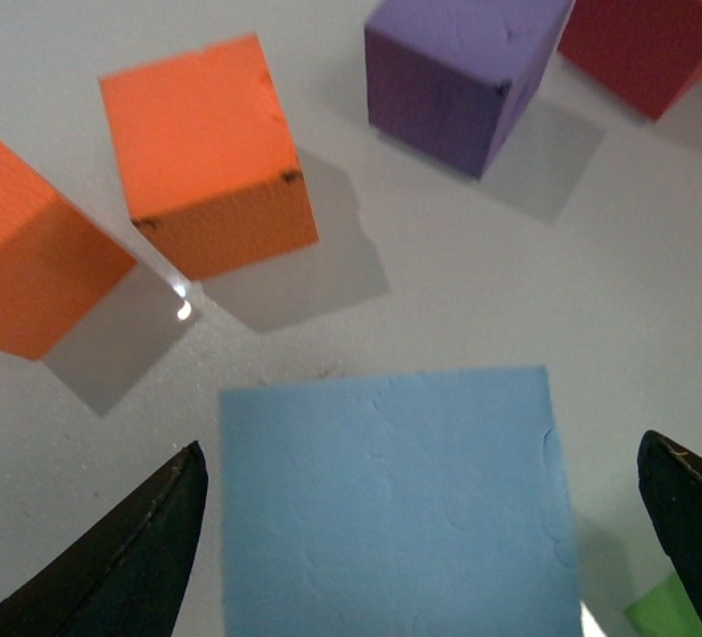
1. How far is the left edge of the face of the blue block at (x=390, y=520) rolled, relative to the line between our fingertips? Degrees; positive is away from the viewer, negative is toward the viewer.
3
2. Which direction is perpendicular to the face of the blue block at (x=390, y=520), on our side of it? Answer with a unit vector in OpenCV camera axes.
(-0.05, -0.32, -0.95)
